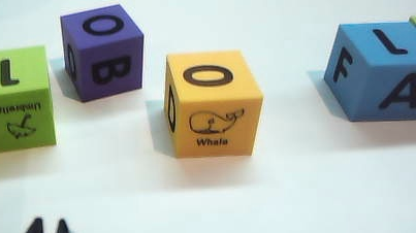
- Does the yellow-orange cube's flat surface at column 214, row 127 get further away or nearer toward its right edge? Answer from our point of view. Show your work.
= Normal (right, down, forward): (0.17, 0.68, -0.72)
Result: Further away
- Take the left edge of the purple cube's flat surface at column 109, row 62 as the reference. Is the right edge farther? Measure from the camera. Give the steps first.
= Normal (right, down, forward): (0.47, 0.63, -0.62)
Result: Yes
